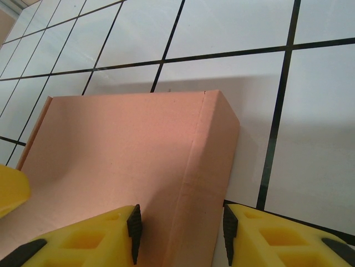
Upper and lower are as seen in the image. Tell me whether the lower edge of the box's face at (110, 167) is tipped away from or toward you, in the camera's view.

toward

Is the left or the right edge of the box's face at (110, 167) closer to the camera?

right

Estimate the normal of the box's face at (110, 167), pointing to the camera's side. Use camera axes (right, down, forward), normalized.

(-0.50, -0.35, -0.79)

